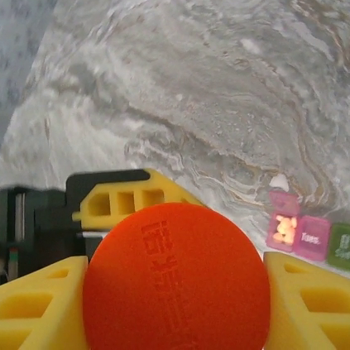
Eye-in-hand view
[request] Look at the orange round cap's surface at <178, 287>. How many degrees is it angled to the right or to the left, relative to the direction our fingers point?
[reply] 2 deg to the right
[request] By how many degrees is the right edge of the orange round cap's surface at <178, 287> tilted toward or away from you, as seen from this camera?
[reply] 2 deg away from me
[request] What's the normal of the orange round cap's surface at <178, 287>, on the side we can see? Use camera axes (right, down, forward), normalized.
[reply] (0.02, -0.21, -0.98)
